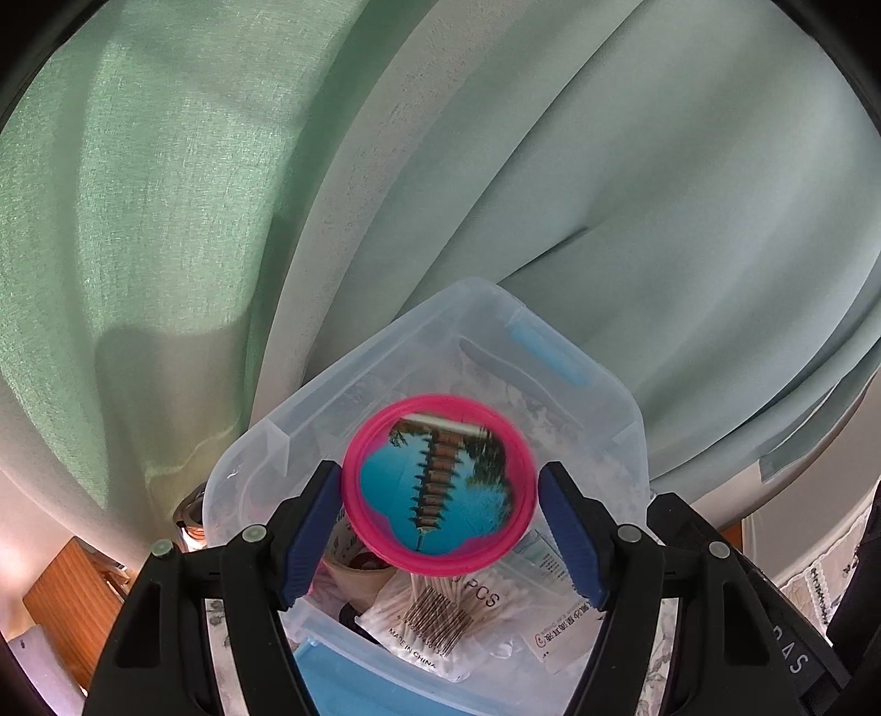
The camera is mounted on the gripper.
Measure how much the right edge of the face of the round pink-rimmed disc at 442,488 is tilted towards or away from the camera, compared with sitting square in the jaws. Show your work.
Normal (right, down, forward): x=0.03, y=-0.56, z=-0.83
Line between the fingertips: x=1.00, y=0.01, z=0.02
Result: away by 1 degree
